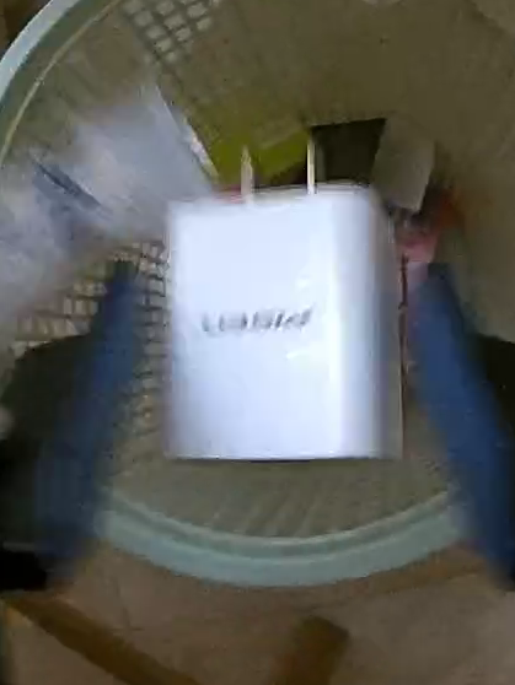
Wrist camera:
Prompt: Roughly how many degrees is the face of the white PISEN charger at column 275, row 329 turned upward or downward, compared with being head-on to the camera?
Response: 6° up

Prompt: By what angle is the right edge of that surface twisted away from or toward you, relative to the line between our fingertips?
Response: 7° away

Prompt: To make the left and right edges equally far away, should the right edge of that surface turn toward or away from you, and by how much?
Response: turn it 7° toward me

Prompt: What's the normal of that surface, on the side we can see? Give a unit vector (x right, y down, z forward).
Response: (0.09, -0.09, -0.99)

